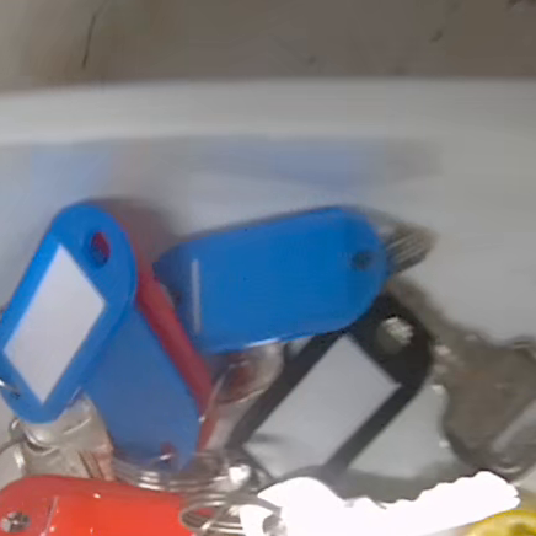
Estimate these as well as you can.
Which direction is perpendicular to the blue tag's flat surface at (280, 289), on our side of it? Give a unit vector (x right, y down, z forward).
(-0.19, -0.14, -0.97)

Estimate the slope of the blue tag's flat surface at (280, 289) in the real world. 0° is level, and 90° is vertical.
9 degrees

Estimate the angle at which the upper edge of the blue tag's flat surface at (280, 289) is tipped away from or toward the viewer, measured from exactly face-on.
away by 7 degrees

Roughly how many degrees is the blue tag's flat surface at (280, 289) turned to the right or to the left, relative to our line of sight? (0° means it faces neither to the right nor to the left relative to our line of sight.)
left by 10 degrees

